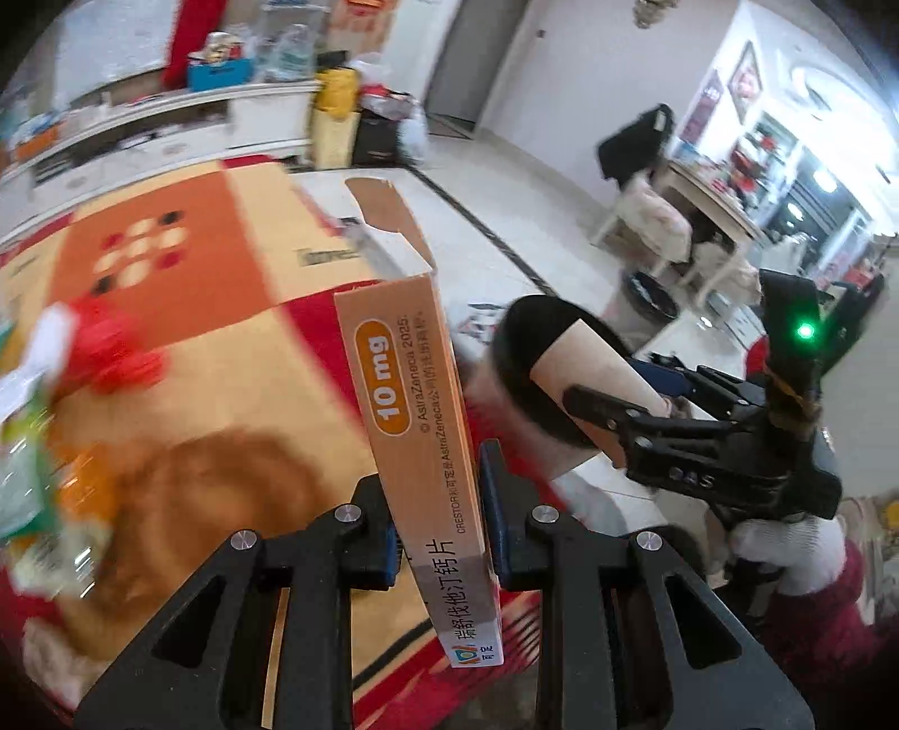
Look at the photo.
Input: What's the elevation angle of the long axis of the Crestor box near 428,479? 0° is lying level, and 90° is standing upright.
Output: 45 degrees
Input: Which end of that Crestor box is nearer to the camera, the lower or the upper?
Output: The upper end
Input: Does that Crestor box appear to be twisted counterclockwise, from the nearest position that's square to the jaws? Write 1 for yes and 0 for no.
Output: 1
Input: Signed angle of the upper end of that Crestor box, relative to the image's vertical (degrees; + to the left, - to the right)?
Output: 15
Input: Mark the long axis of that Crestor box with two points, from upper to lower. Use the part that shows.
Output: 381,283 and 485,668
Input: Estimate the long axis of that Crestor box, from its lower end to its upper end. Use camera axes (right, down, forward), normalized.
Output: [-0.19, -0.95, -0.25]
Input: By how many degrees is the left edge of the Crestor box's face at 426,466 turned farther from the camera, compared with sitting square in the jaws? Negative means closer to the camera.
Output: 0
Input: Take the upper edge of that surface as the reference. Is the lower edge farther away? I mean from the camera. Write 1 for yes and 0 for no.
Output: 1
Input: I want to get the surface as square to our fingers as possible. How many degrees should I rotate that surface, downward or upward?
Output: Turn it 1 degree downward
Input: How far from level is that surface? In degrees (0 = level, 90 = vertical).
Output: 56 degrees
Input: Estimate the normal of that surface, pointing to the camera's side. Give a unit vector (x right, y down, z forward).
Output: [0.03, 0.25, -0.97]
